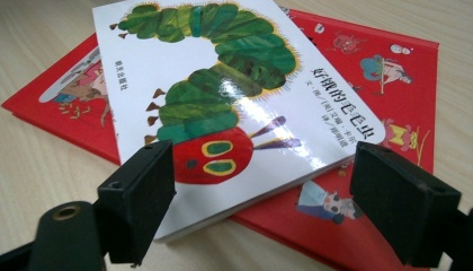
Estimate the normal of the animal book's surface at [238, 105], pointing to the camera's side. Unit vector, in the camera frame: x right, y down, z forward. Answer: x=-0.02, y=-0.51, z=-0.86
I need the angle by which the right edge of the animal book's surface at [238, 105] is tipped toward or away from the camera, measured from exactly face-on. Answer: 1 degree toward.
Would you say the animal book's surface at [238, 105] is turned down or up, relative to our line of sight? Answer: Up.
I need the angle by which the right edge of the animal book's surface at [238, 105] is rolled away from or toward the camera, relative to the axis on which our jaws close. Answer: 1 degree toward.
